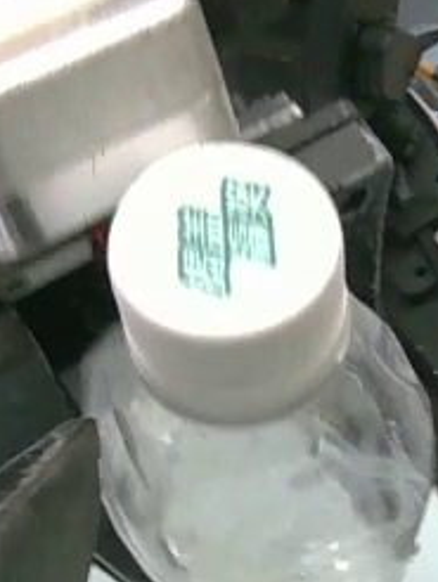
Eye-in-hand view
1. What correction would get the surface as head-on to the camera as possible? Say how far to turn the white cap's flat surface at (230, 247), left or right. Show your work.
Normal (right, down, forward): x=-0.07, y=-0.44, z=-0.90
Result: turn it 4° right
